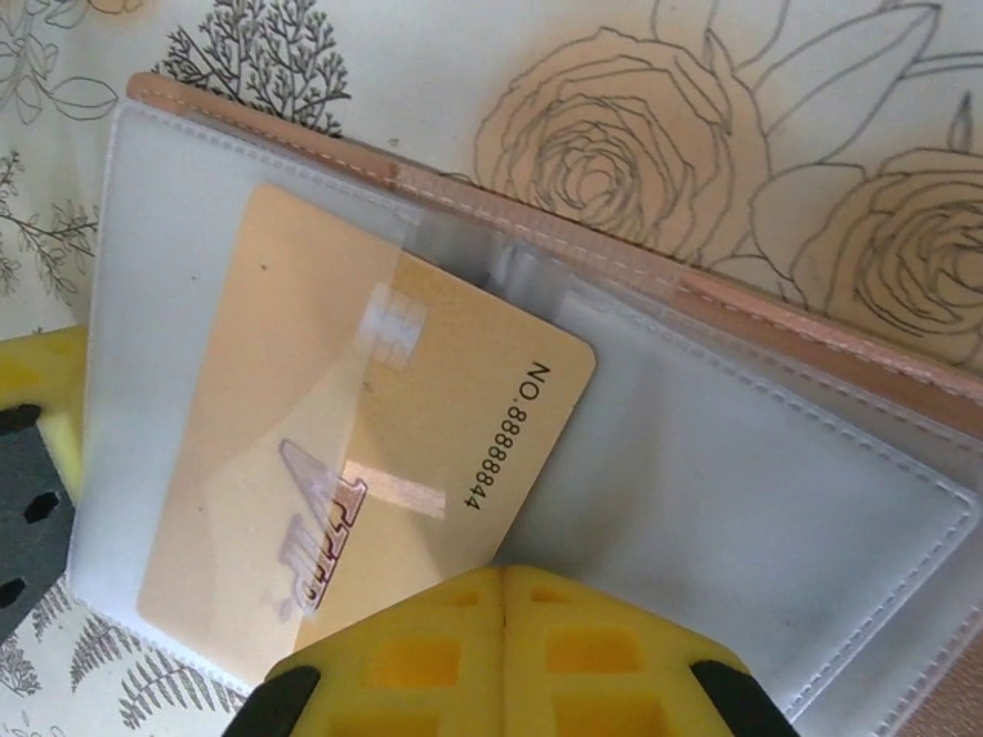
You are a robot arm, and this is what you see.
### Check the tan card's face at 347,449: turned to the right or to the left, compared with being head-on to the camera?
Left

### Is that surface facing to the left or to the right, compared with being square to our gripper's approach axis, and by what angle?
Left by 18 degrees

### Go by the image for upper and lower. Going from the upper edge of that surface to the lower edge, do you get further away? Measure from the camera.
Yes

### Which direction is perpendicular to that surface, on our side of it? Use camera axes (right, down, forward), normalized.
[-0.31, 0.16, -0.94]

